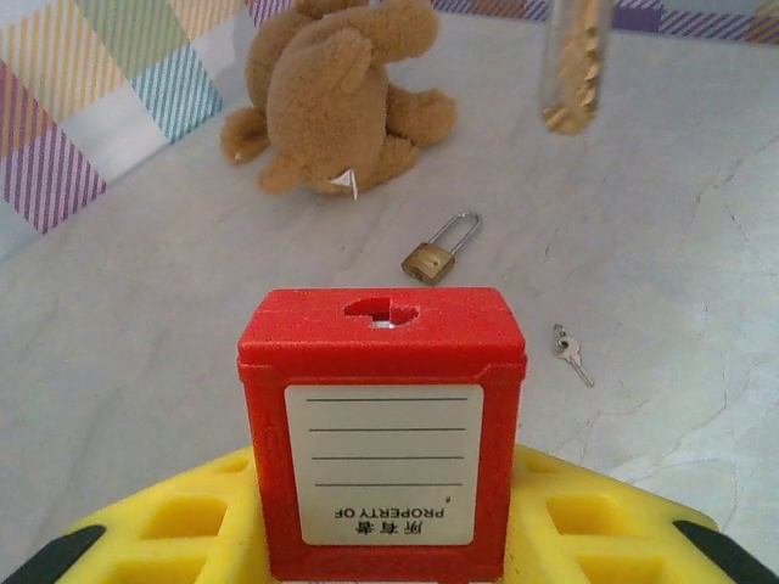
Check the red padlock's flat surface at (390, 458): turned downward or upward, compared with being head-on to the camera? down
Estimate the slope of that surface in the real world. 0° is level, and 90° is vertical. 59°
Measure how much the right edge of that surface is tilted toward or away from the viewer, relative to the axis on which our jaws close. toward by 1°
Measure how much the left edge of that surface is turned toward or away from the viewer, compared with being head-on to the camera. 0°
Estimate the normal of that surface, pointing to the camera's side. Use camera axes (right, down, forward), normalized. [0.00, 0.32, -0.95]
